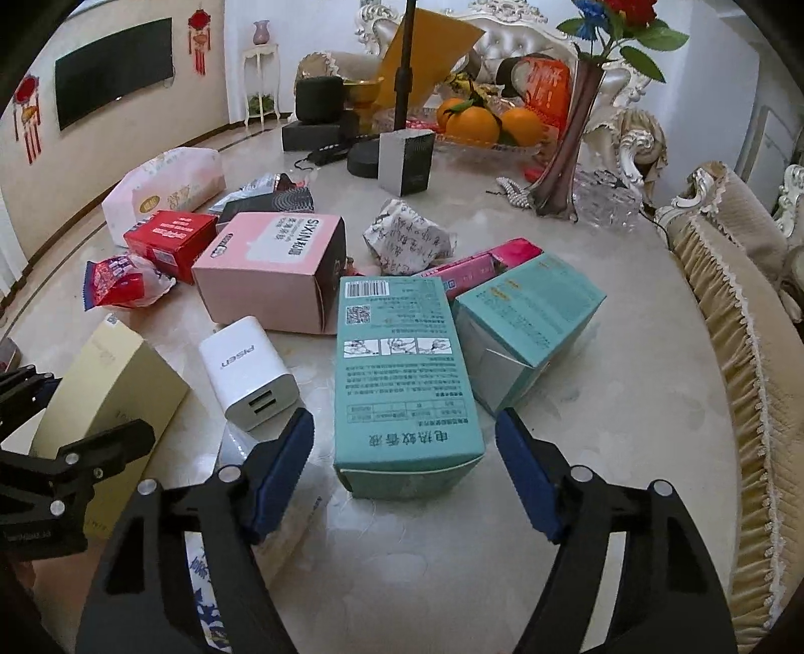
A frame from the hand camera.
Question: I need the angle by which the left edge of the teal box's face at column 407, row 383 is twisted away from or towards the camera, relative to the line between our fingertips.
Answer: 4° towards the camera

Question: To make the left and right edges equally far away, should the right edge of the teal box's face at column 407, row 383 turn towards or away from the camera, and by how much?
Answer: turn it 5° towards the camera

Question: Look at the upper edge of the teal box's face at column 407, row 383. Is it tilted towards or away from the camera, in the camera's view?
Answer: away from the camera

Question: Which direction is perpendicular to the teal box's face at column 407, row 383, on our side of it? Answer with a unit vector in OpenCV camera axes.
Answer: x=0.06, y=-0.65, z=-0.75

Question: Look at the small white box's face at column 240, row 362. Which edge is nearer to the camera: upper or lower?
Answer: the lower edge

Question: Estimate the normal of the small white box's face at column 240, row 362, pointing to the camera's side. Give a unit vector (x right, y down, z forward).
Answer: x=0.07, y=-0.63, z=-0.77

